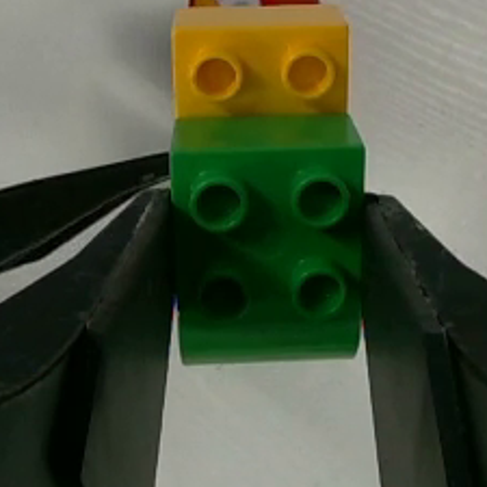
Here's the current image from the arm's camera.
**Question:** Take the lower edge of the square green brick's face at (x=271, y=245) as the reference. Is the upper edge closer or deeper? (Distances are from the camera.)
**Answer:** closer

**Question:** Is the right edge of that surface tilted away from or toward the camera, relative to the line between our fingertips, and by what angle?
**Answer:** away by 3 degrees

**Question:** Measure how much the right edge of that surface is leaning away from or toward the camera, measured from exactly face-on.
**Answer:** away by 2 degrees

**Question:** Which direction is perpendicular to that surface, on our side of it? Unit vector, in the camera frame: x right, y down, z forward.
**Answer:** [0.01, 0.38, -0.93]

